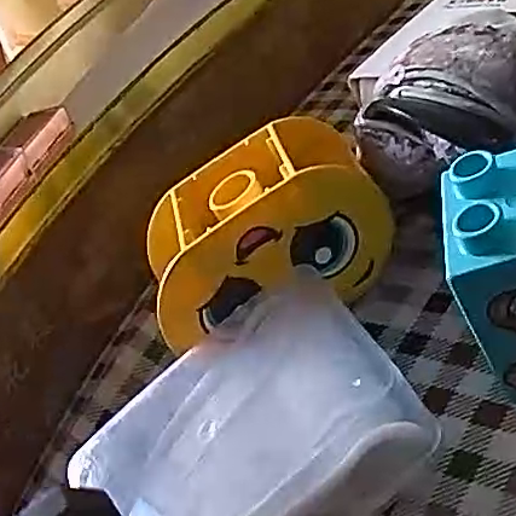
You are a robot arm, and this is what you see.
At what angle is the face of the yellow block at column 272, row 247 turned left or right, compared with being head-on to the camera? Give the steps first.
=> Normal (right, down, forward): (0.21, 0.43, -0.88)
Result: 14 deg right
